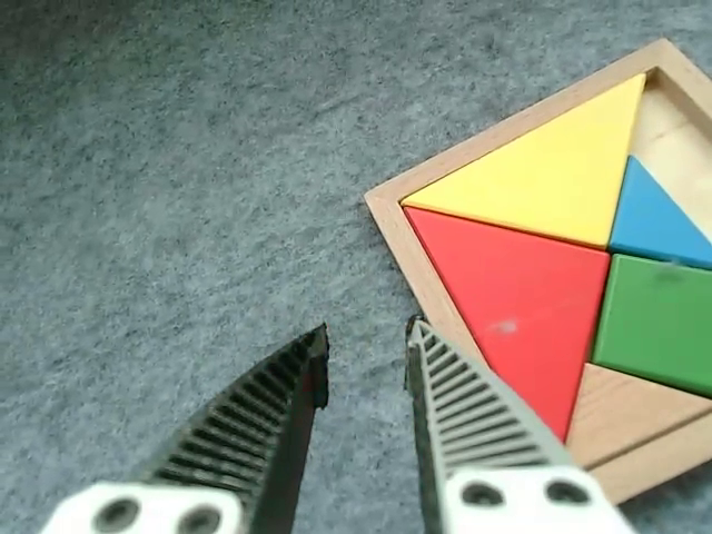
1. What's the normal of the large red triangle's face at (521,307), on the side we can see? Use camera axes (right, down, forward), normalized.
x=-0.26, y=-0.34, z=-0.90
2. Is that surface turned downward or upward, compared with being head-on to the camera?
upward
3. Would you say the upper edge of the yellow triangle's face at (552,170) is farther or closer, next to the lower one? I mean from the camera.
farther
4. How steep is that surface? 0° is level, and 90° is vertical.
1°
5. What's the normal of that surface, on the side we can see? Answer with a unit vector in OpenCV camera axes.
x=-0.25, y=-0.37, z=-0.89
